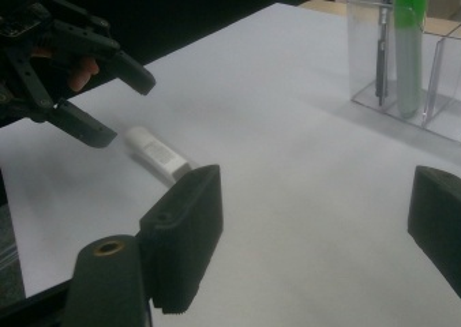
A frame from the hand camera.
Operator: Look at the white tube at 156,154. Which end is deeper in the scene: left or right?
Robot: Left
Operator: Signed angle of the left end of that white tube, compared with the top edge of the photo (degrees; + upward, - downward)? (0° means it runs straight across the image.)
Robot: 39
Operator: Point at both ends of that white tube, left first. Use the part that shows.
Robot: 127,130 and 184,176
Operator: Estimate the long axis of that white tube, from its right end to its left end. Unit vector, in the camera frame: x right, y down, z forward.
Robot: x=-0.63, y=-0.43, z=0.65
